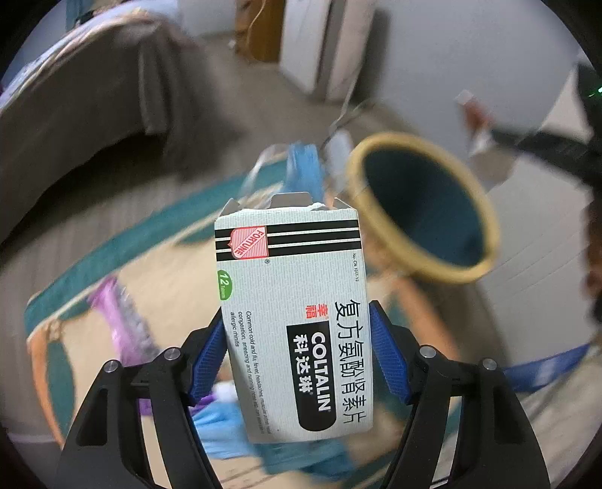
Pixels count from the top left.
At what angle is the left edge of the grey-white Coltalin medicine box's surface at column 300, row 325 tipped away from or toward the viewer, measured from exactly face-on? 6 deg toward the viewer.
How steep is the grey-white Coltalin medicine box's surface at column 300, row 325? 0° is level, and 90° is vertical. 16 deg.
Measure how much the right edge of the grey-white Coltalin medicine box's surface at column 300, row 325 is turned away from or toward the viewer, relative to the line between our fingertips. 5 deg away from the viewer.
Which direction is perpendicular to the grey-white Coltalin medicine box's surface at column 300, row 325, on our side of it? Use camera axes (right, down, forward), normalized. x=0.10, y=-0.23, z=-0.97
